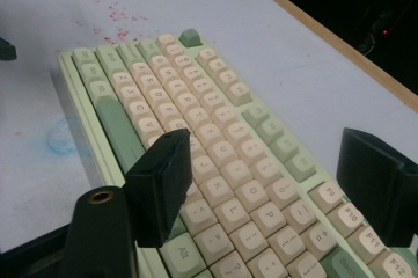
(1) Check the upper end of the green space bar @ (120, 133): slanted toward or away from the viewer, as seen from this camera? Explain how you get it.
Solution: Ends: upper (103, 97); lower (136, 168)
Axis, lower to upper (right, down, forward): [-0.49, -0.71, 0.51]
Result: Away
